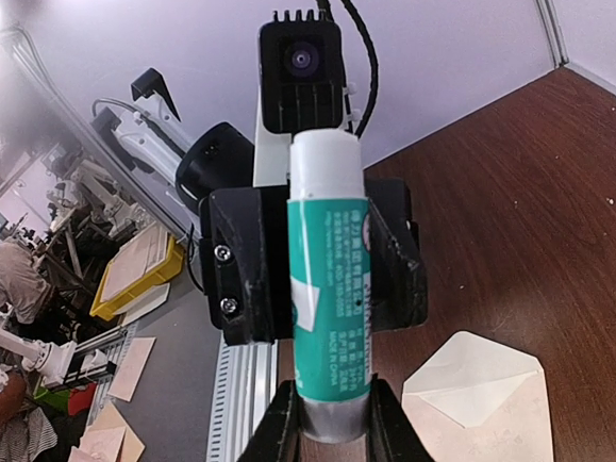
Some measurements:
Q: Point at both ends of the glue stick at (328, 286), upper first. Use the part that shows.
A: (324, 129) and (332, 442)
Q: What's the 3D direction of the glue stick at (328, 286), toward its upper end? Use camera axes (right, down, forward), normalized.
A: (-0.03, -1.00, -0.01)
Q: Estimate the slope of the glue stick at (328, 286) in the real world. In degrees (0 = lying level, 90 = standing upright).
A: 41 degrees
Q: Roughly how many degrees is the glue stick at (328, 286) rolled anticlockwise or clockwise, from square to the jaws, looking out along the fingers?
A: anticlockwise by 1 degree
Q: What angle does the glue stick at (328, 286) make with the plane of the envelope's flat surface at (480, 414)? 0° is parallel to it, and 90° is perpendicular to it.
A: 40 degrees
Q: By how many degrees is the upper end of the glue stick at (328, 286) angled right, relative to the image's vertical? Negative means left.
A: -2
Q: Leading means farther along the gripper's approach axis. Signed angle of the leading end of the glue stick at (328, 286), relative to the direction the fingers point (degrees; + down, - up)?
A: -63
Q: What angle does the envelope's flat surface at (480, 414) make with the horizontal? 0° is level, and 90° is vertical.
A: 1 degree
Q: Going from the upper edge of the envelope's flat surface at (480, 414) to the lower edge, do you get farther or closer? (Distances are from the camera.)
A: closer
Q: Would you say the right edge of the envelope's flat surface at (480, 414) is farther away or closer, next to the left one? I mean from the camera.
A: closer
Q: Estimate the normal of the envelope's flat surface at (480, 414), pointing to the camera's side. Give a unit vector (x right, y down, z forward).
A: (-0.55, -0.62, -0.56)
